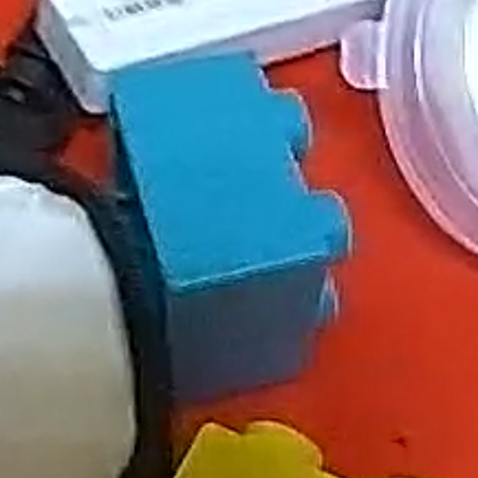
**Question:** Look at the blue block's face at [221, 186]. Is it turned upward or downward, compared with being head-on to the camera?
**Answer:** Upward.

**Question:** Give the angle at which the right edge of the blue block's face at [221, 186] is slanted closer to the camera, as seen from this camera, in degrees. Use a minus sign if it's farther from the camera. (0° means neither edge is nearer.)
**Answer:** -1

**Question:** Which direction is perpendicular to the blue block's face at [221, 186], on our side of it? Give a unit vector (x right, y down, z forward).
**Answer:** (0.02, -0.53, -0.85)

